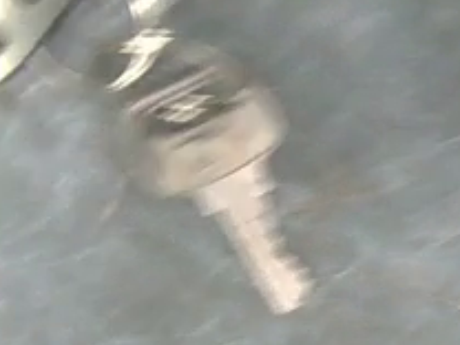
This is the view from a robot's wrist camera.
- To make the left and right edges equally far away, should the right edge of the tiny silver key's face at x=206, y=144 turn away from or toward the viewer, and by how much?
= Turn it toward the viewer by 7 deg
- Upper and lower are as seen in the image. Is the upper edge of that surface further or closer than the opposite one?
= Closer
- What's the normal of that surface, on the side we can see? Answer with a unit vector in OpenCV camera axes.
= (0.14, 0.42, -0.90)
